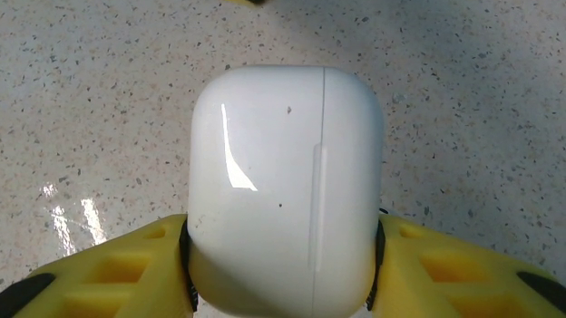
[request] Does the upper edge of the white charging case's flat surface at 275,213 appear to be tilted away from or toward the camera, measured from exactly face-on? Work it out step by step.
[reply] Normal (right, down, forward): x=-0.05, y=0.14, z=-0.99
Result: toward the camera
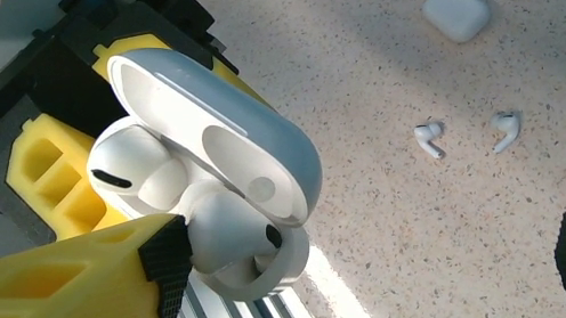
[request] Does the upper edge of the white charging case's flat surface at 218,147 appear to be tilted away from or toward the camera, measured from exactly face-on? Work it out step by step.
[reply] Normal (right, down, forward): x=-0.61, y=0.51, z=-0.61
Result: toward the camera
